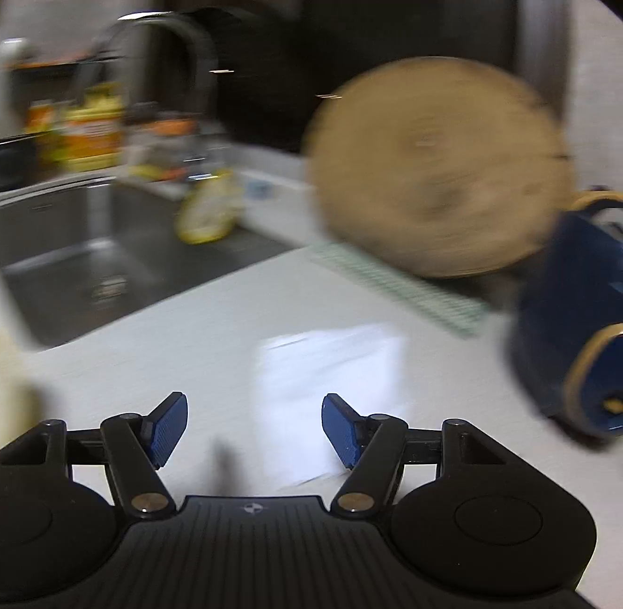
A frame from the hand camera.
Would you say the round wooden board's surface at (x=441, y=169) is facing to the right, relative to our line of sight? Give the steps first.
Normal (right, down, forward): (-0.56, 0.02, -0.83)
Result: no
